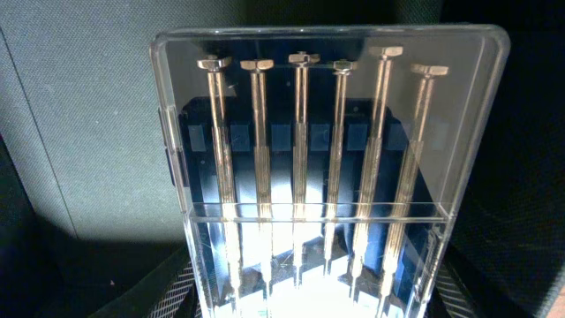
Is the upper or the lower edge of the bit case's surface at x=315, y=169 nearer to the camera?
Upper.
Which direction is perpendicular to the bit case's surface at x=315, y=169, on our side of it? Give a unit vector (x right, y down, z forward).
x=-0.04, y=0.35, z=-0.94
